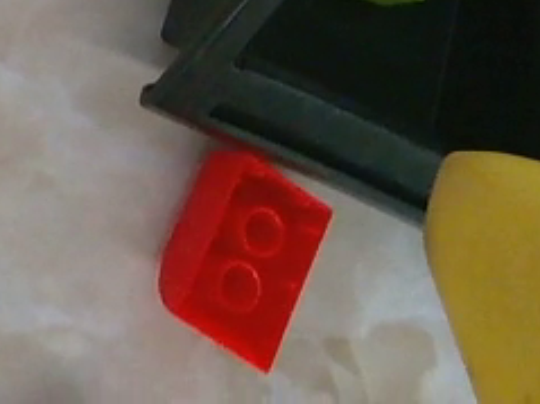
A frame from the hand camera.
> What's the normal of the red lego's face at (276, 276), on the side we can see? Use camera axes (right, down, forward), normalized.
[0.44, 0.00, -0.90]
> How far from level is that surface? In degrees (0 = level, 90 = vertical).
8°
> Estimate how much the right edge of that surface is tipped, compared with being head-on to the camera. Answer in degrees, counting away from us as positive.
26
